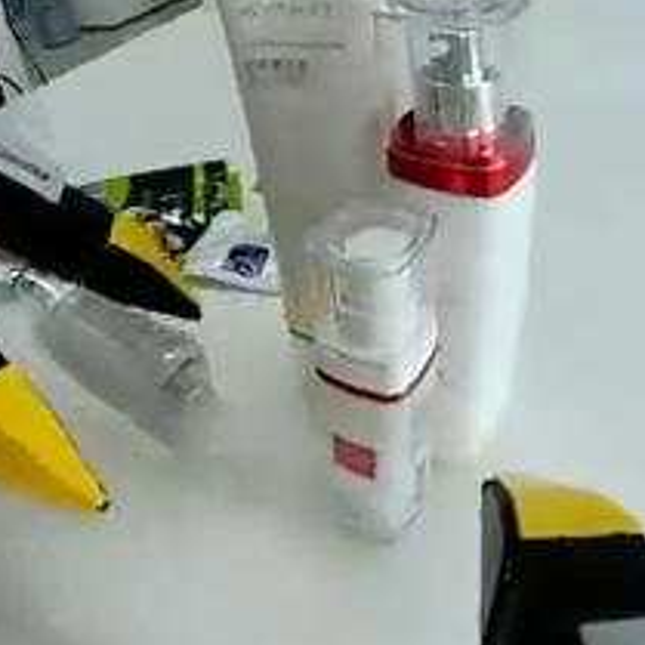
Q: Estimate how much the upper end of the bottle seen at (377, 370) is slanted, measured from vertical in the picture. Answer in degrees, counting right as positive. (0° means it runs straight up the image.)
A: -3
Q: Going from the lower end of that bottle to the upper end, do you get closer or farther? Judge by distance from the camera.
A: Closer.
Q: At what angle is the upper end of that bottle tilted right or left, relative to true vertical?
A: 1° left.
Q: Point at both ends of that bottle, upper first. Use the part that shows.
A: (364, 201) and (380, 539)
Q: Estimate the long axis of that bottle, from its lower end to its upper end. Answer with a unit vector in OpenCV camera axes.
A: (-0.10, -0.81, -0.58)
